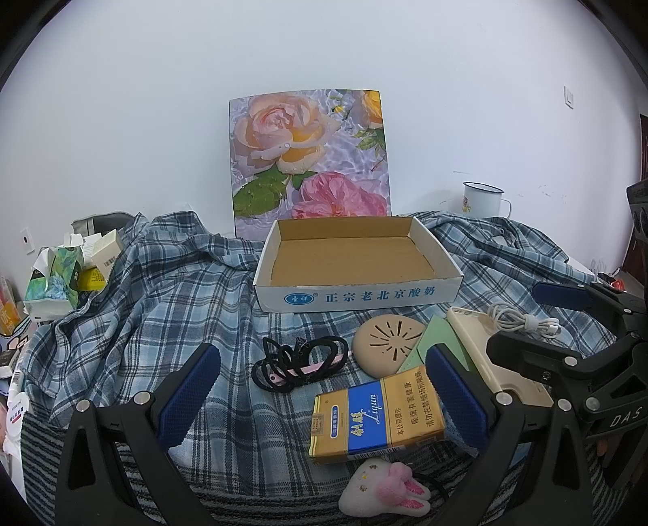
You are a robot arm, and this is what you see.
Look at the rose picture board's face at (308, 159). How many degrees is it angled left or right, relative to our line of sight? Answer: right by 1 degree
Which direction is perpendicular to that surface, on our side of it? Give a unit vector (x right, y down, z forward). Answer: x=0.09, y=0.20, z=-0.98
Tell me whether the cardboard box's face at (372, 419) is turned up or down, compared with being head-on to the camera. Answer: up
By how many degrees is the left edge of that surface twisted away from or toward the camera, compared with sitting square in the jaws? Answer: away by 25 degrees
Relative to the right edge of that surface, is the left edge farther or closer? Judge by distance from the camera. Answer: farther
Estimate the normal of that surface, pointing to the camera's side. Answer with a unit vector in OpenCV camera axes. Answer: x=-0.41, y=-0.83, z=-0.38
